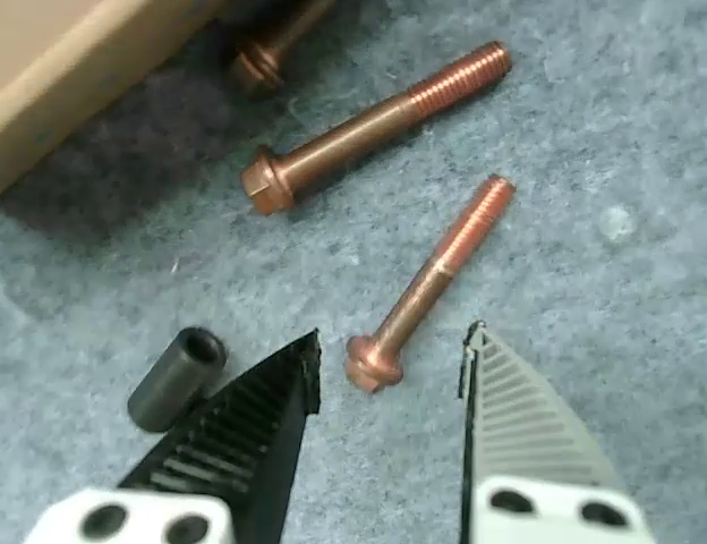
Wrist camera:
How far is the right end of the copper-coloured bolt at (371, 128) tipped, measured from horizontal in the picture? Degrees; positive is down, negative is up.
-29
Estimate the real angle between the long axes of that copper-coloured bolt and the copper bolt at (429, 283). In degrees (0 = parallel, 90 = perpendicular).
32°
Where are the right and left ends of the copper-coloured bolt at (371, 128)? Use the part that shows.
(507, 52) and (248, 196)
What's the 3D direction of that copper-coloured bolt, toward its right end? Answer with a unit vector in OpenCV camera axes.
(0.88, -0.45, -0.12)
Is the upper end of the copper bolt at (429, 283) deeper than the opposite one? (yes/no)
no
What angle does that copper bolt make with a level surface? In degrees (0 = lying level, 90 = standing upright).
2°
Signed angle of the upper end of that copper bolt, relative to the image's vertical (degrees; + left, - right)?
-36
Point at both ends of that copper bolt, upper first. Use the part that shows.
(504, 178) and (356, 385)
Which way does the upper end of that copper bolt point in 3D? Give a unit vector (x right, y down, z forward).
(0.51, -0.79, -0.34)
